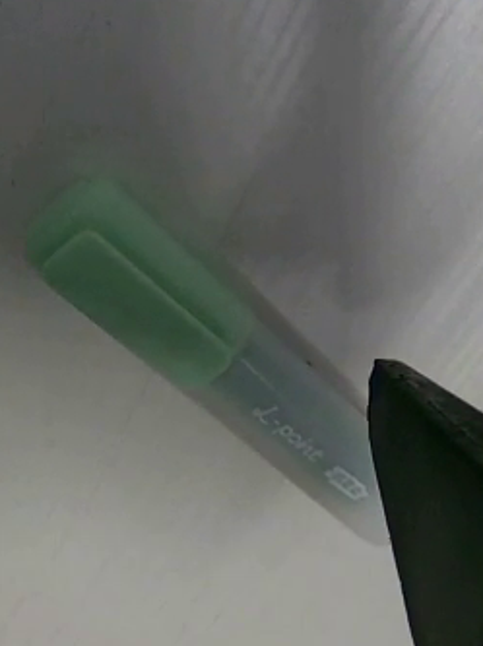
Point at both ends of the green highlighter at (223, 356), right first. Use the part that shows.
(406, 517) and (50, 203)
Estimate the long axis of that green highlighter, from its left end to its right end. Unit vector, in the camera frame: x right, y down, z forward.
[0.63, 0.58, 0.52]
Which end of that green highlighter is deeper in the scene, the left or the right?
the right end
